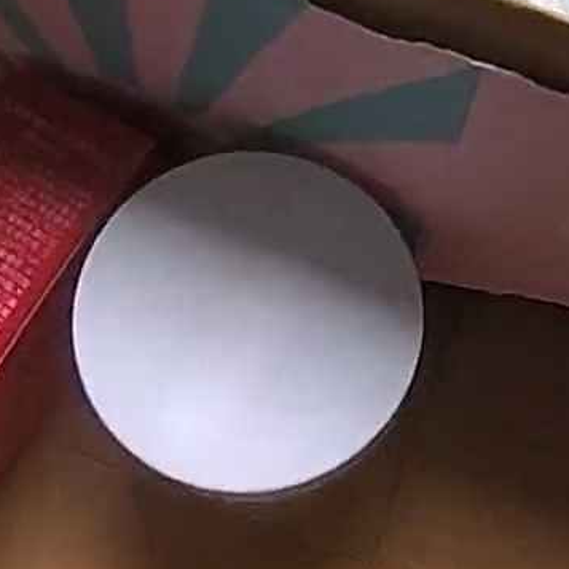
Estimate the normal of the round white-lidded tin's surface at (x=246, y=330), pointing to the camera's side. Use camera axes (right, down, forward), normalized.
[-0.06, -0.27, -0.96]

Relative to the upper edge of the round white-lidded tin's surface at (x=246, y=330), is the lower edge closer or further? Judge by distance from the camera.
closer

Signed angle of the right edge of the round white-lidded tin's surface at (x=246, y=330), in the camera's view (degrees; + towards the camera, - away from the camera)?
6

